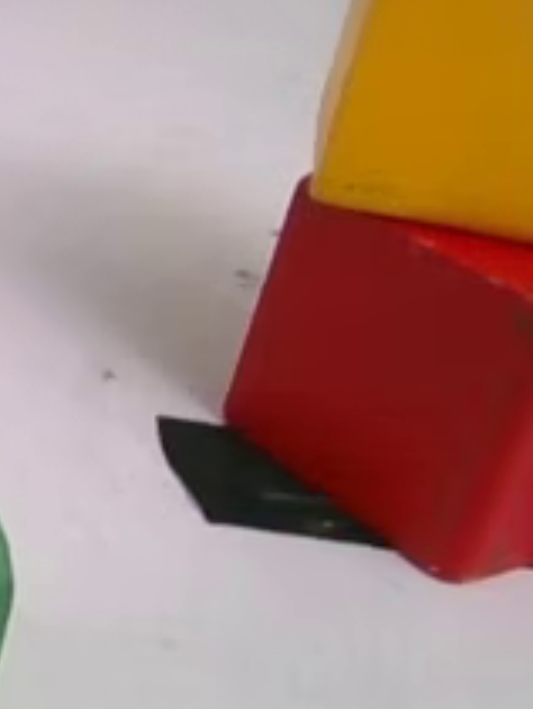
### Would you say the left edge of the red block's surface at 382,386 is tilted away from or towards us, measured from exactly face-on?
away from us

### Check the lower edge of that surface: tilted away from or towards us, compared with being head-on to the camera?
away from us

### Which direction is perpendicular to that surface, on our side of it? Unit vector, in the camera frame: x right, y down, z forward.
x=-0.65, y=0.24, z=-0.72

